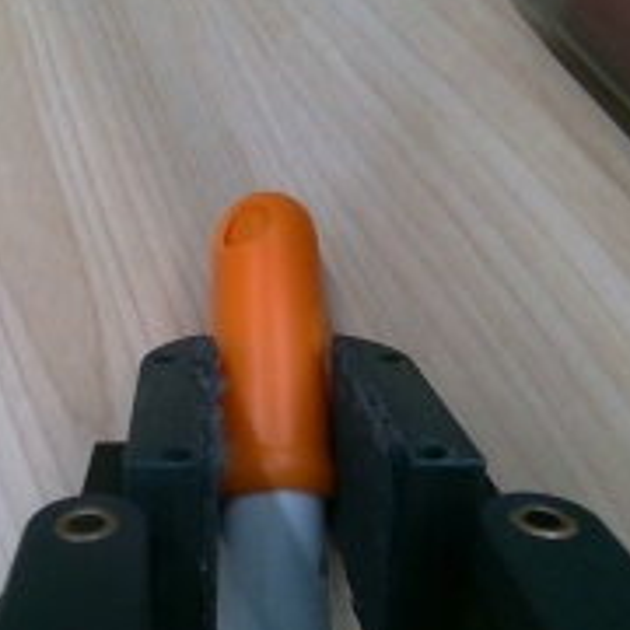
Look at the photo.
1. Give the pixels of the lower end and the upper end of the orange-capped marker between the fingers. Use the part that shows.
<279, 497> and <262, 193>
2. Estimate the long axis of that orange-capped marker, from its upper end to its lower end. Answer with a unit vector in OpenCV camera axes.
(0.08, 0.88, -0.47)
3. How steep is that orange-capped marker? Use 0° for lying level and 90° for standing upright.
2 degrees.
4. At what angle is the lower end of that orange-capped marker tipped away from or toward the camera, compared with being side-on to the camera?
27 degrees toward the camera.
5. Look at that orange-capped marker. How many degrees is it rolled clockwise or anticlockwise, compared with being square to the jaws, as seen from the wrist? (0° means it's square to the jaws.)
1 degree anticlockwise.
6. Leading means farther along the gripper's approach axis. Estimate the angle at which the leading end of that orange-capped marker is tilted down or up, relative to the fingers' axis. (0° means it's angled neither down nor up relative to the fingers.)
46 degrees up.
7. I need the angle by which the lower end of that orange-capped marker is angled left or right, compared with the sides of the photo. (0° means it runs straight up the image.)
3 degrees right.
